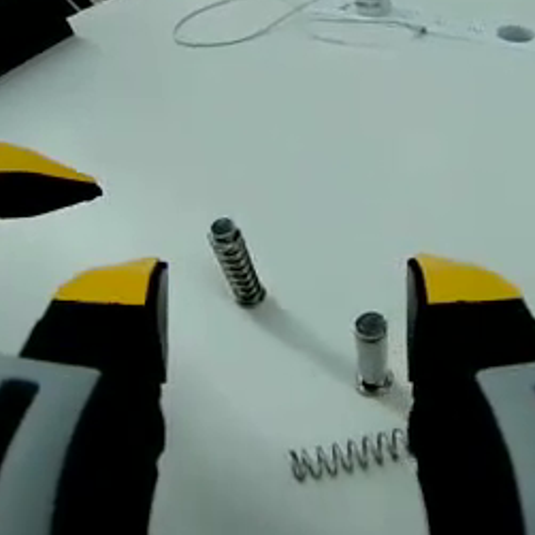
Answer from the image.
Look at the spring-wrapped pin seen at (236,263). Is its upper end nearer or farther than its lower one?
nearer
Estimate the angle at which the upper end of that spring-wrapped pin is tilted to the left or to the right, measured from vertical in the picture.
22° left
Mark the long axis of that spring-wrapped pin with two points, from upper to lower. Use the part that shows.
(218,218) and (254,307)
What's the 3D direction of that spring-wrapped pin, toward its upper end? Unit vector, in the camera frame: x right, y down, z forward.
[-0.19, -0.60, -0.77]
